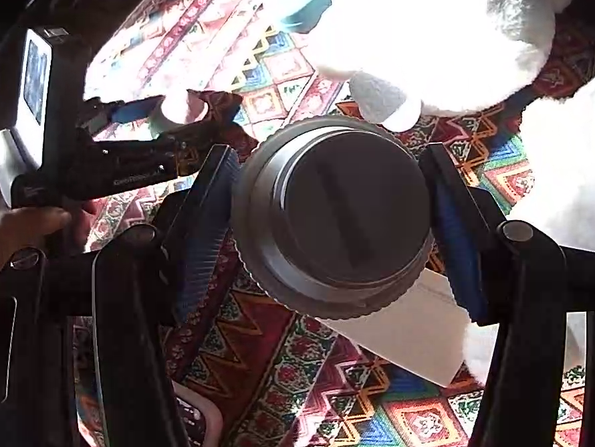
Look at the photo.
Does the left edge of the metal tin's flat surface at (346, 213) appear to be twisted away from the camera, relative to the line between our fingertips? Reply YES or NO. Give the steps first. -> Normal (right, down, forward): x=0.12, y=-0.03, z=-0.99
Line between the fingertips: x=1.00, y=0.02, z=-0.07
Result: NO
